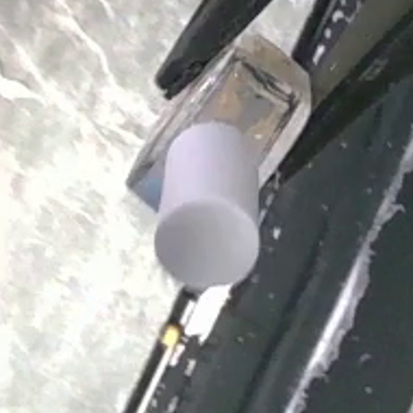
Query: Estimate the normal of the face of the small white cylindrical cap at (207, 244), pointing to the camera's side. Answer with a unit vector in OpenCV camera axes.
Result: (-0.03, 0.33, -0.94)
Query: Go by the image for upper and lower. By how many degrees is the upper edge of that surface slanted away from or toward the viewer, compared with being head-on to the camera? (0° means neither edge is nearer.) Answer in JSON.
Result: {"direction": "toward", "degrees": 22}
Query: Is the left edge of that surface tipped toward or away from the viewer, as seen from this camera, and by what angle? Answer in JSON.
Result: {"direction": "away", "degrees": 2}
